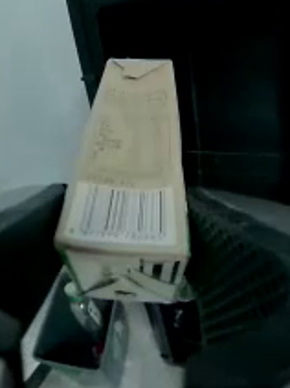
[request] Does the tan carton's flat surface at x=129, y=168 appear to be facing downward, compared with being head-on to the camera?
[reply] no
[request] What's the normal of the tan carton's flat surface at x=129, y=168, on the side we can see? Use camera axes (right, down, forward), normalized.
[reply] x=0.02, y=-0.55, z=-0.83
